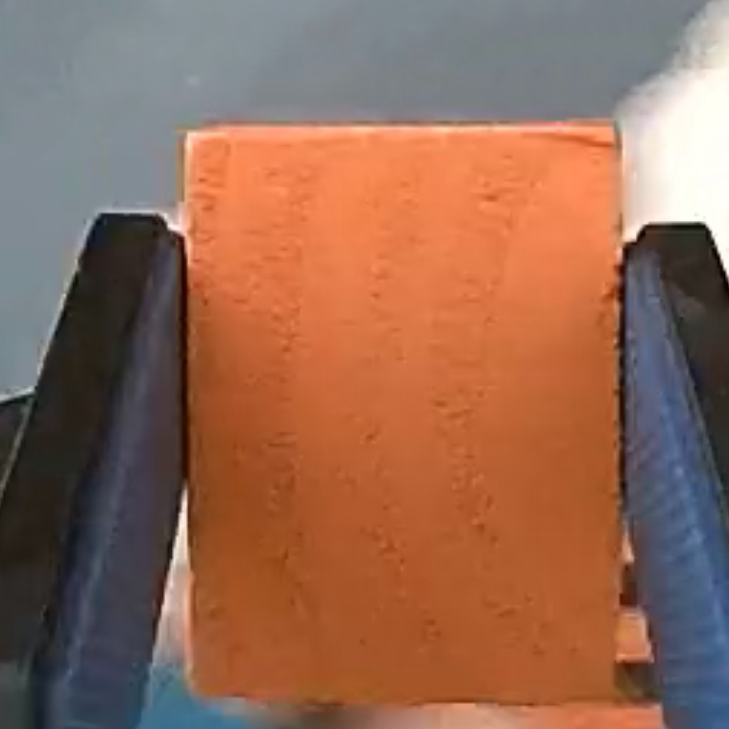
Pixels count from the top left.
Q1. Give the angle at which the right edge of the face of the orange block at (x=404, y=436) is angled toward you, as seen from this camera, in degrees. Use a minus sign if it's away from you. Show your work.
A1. Normal (right, down, forward): [-0.09, 0.15, -0.98]
Result: 4

